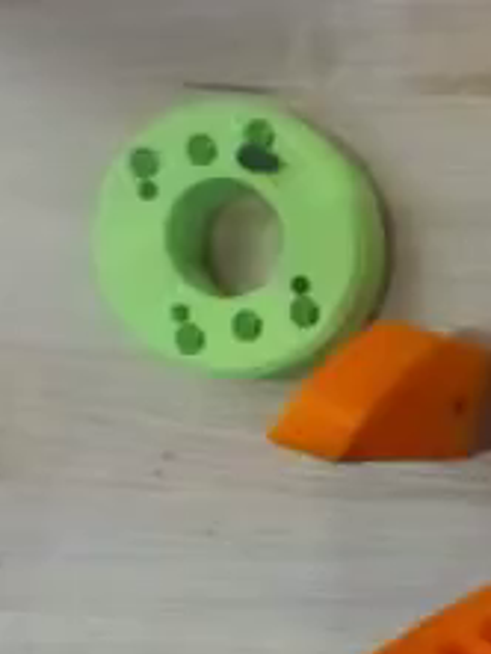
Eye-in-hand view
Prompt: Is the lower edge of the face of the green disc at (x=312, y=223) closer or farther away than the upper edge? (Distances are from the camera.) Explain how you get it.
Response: Normal (right, down, forward): x=-0.50, y=-0.09, z=-0.86
Result: closer

